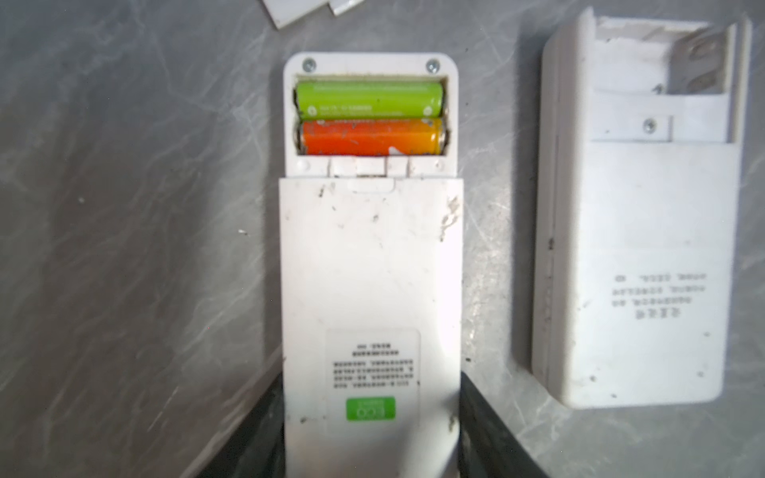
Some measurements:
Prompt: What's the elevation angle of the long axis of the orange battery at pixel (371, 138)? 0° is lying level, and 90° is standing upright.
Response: 1 degree

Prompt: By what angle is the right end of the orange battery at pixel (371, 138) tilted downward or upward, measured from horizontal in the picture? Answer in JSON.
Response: {"direction": "up", "degrees": 1}

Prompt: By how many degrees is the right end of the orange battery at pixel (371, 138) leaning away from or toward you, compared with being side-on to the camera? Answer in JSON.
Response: {"direction": "away", "degrees": 3}

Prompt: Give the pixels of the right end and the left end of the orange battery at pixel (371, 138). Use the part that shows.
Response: (445, 137) and (297, 139)

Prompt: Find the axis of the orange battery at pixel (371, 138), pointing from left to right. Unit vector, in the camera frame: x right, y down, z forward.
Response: [1.00, -0.03, 0.08]

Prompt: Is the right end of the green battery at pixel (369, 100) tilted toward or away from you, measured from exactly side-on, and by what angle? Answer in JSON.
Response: {"direction": "away", "degrees": 4}

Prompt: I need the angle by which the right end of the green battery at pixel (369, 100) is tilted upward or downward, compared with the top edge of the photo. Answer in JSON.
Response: {"direction": "up", "degrees": 1}

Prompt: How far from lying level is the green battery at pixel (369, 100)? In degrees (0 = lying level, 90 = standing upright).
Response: 0 degrees

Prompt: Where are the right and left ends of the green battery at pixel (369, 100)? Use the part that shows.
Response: (443, 99) and (295, 101)

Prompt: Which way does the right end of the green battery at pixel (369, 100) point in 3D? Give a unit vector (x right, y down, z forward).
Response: [0.99, -0.04, 0.10]

